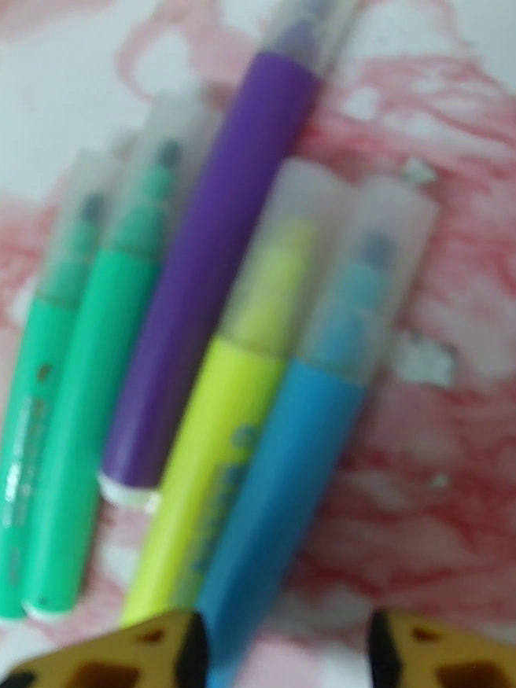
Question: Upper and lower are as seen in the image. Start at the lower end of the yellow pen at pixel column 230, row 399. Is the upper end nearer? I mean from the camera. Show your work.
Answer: Ends: upper column 320, row 166; lower column 149, row 633
Axis, lower to upper (right, down, forward): (0.35, -0.93, -0.09)
Result: Yep

